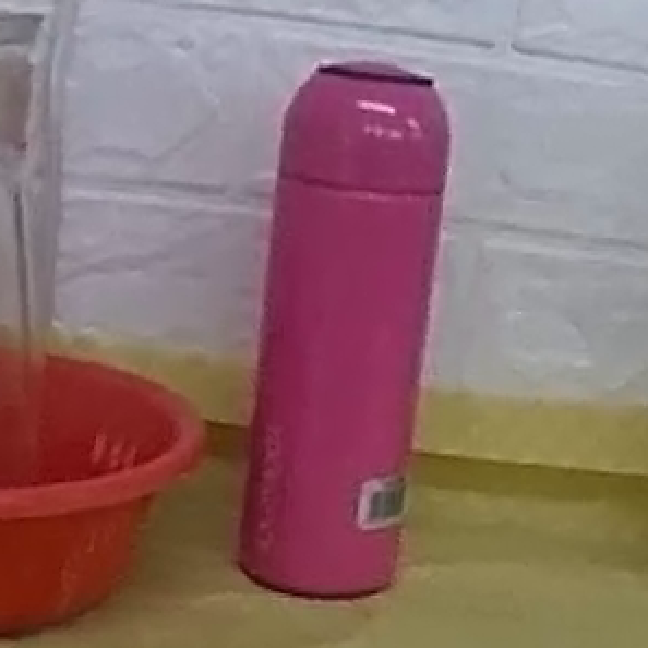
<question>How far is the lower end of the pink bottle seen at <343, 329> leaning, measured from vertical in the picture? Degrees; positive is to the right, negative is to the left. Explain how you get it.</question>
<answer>Ends: lower <313, 597>; upper <376, 62>
Result: -7</answer>
